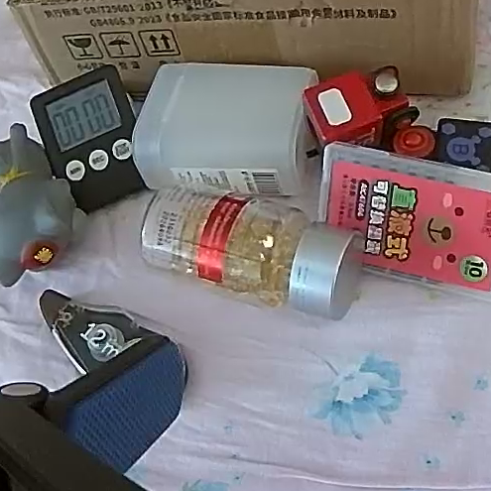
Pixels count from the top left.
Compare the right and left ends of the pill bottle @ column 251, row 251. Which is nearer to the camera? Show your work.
Ends: right column 361, row 282; left column 143, row 218
Axis, left to right (right, down, forward): x=0.91, y=0.26, z=-0.33
Result: Right.
